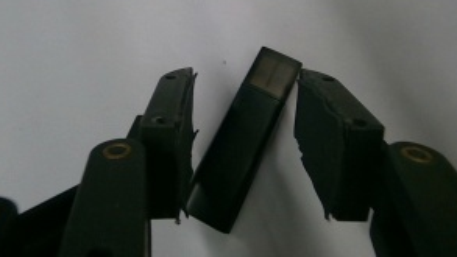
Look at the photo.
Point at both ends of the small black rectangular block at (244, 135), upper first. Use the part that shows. (281, 54) and (204, 222)
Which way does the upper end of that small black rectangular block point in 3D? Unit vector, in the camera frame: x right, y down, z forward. [0.43, -0.90, 0.10]
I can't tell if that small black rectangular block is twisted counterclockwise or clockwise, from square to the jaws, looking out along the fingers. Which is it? clockwise
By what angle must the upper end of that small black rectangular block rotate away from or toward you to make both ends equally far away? turn it toward me by 6°
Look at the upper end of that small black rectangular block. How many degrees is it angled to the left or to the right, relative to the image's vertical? to the right by 25°
